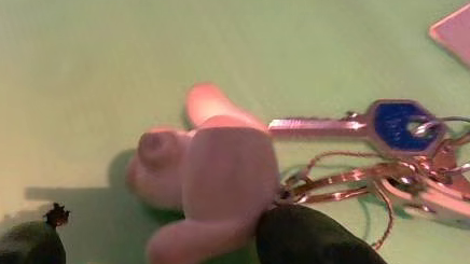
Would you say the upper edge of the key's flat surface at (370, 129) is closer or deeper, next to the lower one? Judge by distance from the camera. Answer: deeper
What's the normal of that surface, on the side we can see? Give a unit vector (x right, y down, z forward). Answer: x=0.06, y=-0.70, z=-0.72
